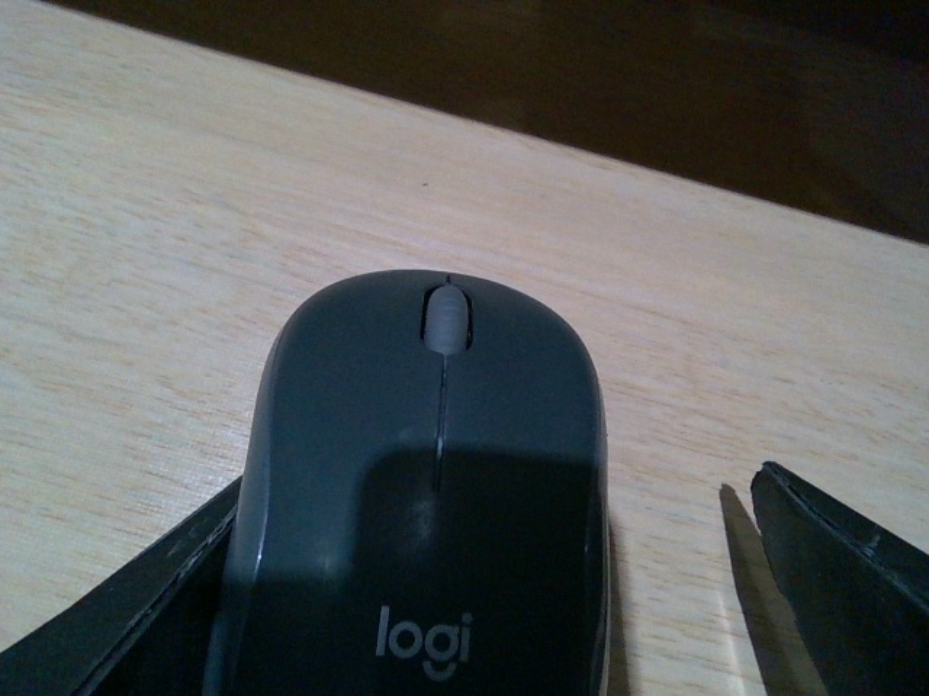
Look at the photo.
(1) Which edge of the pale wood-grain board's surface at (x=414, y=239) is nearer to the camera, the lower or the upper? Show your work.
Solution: Normal (right, down, forward): (0.12, -0.43, -0.89)
Result: the lower edge
